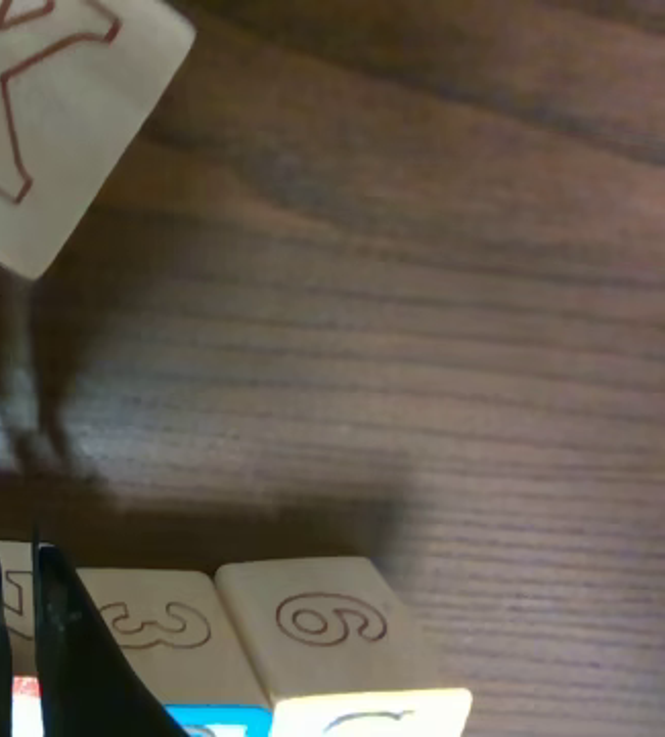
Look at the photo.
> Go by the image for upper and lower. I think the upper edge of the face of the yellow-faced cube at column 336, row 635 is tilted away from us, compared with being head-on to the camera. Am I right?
Yes
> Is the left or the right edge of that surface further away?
The right edge
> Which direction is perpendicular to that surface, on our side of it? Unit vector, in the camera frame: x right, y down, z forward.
[0.19, -0.90, -0.38]
